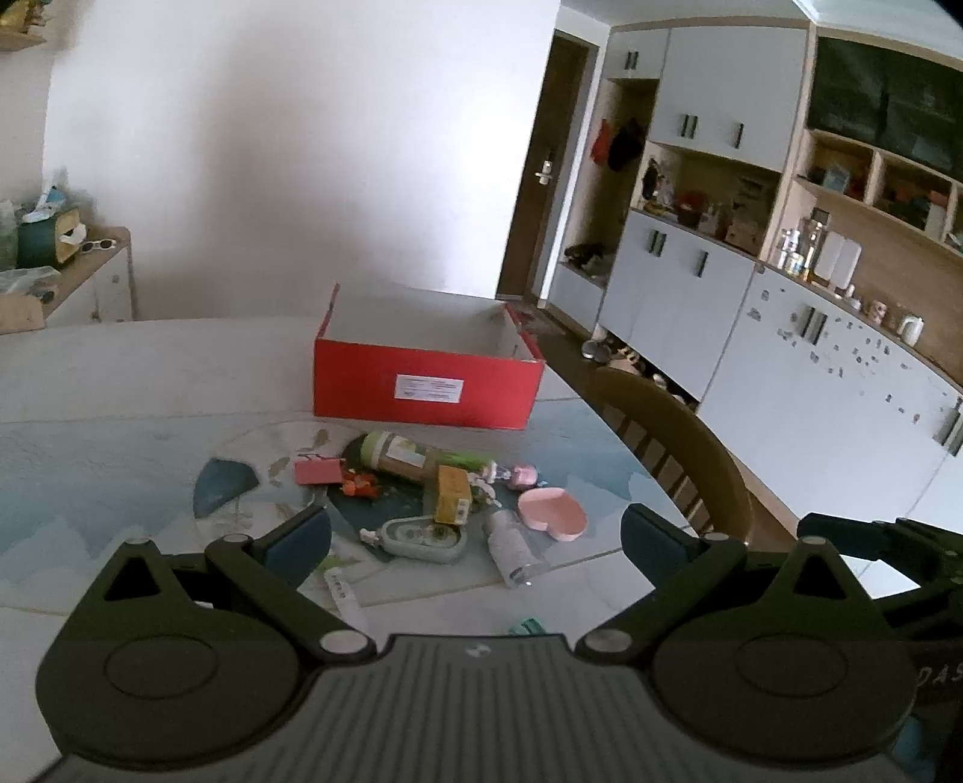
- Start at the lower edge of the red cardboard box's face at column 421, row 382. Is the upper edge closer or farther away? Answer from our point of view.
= closer
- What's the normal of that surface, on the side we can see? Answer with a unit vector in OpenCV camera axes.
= (0.16, 0.59, -0.80)
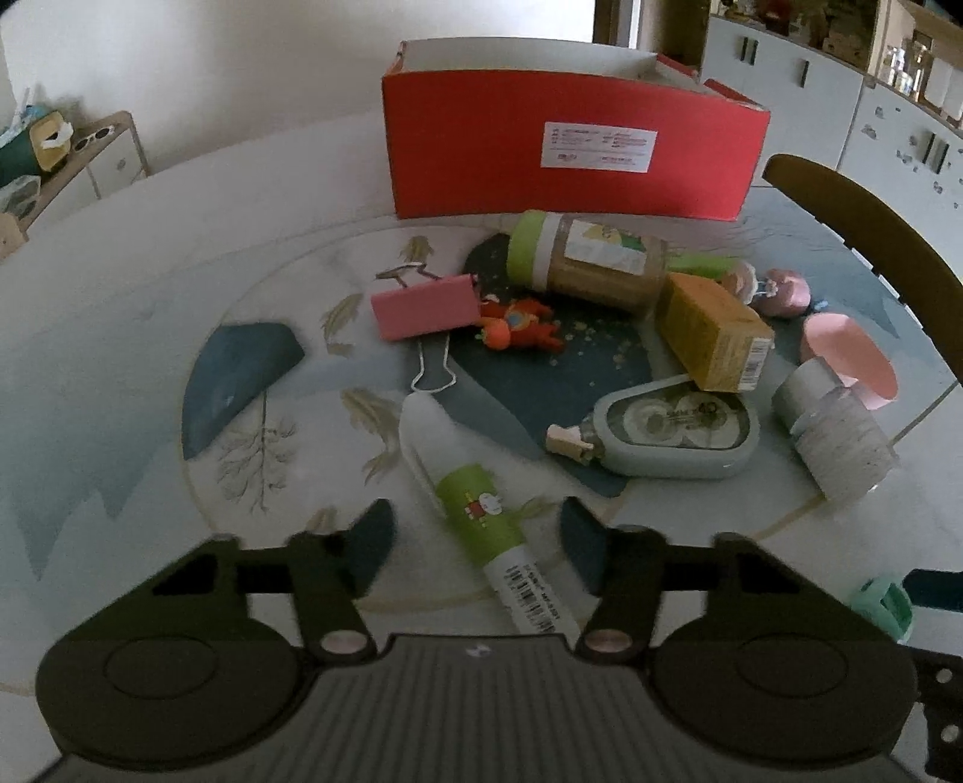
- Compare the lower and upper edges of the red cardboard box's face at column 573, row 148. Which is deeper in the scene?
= the lower edge
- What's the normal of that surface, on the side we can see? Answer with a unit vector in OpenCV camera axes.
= (0.10, 0.82, -0.56)
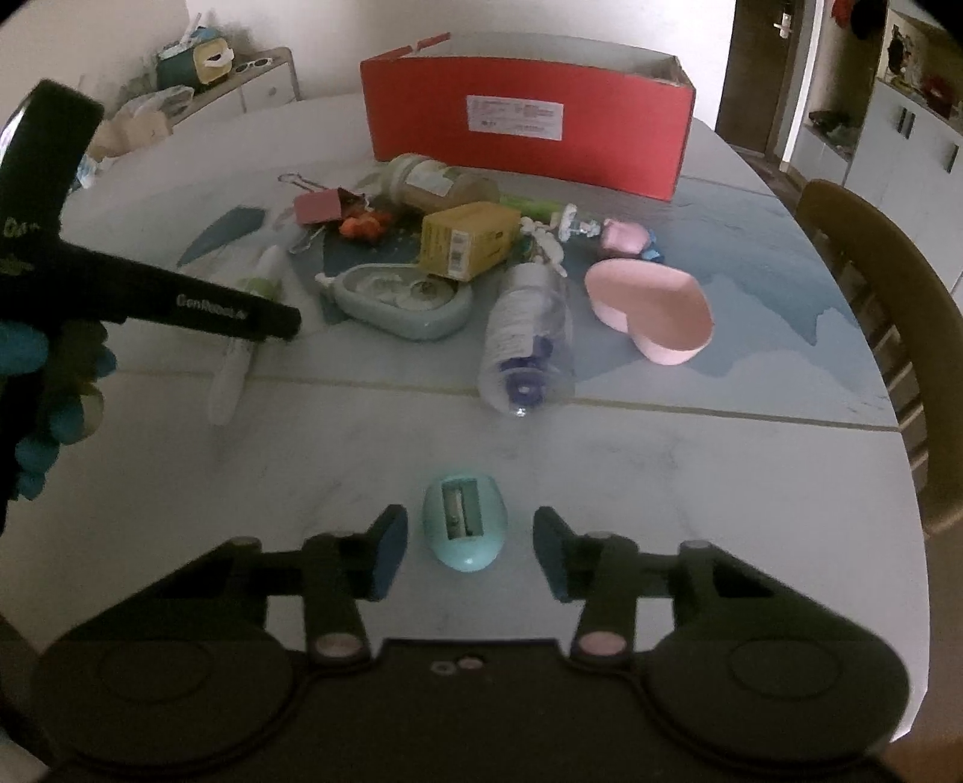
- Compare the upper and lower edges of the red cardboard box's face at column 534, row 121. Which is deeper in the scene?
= the lower edge
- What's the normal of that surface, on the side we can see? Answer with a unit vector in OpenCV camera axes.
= (-0.31, 0.80, -0.52)
